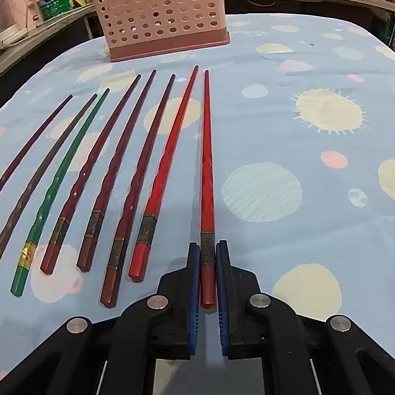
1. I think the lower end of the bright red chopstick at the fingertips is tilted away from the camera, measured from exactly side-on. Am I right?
No.
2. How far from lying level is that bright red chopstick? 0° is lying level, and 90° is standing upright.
3°.
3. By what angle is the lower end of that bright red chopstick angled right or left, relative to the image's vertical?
Right by 1°.
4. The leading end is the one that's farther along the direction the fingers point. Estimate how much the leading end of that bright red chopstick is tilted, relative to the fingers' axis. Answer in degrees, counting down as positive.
-33
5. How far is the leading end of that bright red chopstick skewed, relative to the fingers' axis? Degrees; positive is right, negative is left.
-1
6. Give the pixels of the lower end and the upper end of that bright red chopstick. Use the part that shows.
(208,308) and (206,70)
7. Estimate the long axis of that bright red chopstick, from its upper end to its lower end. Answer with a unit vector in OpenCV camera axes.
(-0.02, 0.76, -0.64)
